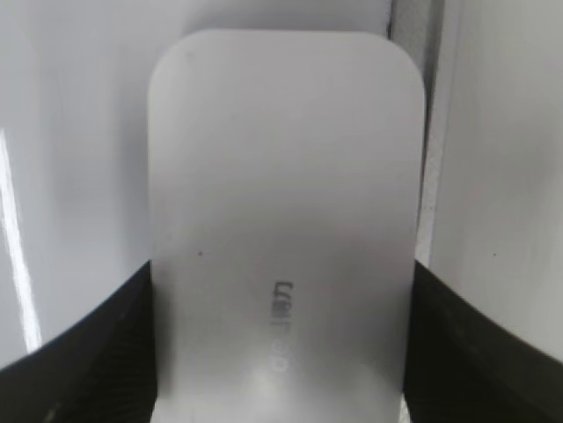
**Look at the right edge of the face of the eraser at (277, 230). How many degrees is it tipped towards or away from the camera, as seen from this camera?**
1° away from the camera

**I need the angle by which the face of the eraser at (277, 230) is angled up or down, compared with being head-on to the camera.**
13° down

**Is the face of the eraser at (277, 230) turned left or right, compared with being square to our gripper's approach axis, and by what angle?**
0°

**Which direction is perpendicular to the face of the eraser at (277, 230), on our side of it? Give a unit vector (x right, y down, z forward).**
(0.02, 0.18, -0.98)

